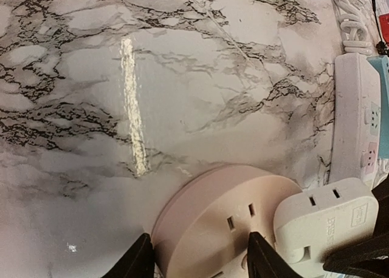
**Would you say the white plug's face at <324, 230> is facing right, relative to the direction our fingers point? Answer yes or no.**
No

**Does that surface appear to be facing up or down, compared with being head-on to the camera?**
Down

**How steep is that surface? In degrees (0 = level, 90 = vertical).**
39°

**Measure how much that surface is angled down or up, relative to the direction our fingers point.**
Up by 5°

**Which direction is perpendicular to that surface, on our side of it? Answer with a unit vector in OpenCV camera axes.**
x=-0.21, y=0.35, z=-0.92

